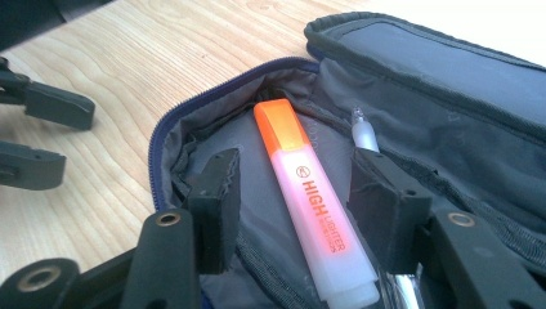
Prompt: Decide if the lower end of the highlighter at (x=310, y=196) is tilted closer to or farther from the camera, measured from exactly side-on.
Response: closer to the camera

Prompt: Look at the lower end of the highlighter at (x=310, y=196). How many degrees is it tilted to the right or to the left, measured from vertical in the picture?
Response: 23° to the right

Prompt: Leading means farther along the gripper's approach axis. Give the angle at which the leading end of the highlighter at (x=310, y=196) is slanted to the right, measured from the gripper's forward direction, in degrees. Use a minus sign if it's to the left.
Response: -20

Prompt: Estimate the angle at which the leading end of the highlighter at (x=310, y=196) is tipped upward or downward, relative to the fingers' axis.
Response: 35° upward

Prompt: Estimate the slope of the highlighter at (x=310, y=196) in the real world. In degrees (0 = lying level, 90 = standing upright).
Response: 0°

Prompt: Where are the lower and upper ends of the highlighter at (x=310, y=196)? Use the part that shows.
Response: (x=357, y=308) and (x=269, y=98)

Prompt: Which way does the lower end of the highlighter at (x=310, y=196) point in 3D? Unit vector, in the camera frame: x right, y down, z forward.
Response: x=0.28, y=0.77, z=-0.58

